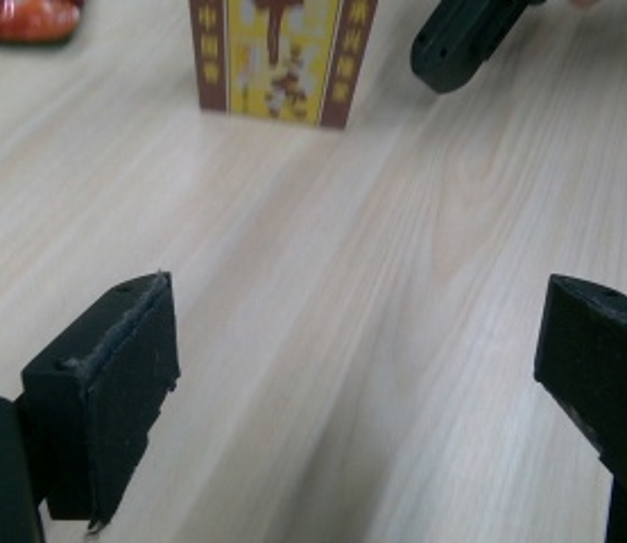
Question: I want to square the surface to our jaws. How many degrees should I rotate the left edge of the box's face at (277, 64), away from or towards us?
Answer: Turn it 5 deg towards us.

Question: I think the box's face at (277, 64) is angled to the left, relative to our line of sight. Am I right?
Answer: Yes.

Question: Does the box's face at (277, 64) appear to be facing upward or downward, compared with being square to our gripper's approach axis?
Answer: Down.

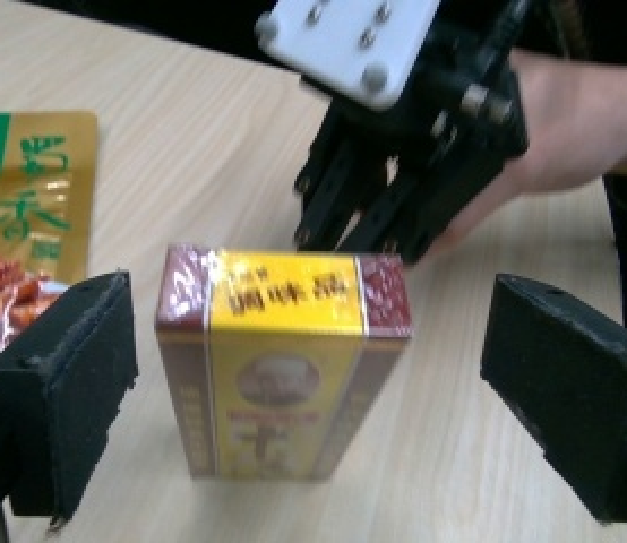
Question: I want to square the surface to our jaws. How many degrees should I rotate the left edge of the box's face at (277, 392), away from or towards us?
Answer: Turn it 1 deg towards us.

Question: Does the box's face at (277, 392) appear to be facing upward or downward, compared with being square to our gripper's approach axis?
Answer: Down.

